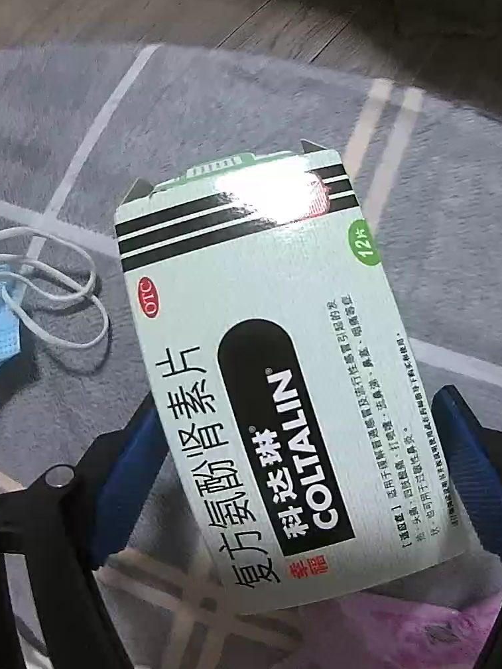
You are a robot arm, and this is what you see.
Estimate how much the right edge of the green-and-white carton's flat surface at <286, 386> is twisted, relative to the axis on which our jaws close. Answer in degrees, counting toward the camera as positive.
-1

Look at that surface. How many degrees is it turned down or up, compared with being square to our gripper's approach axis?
27° up

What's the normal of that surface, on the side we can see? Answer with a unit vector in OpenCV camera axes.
[-0.10, -0.12, -0.99]

